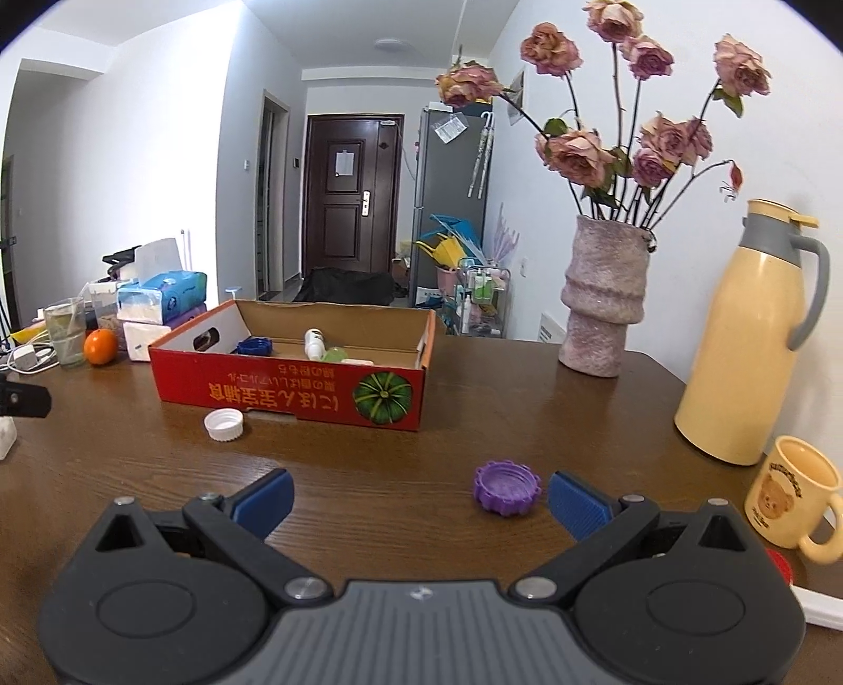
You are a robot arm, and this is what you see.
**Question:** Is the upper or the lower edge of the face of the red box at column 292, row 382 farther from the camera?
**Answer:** the lower edge

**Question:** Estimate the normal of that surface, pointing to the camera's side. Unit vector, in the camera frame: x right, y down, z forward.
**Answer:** x=-0.06, y=0.38, z=-0.92

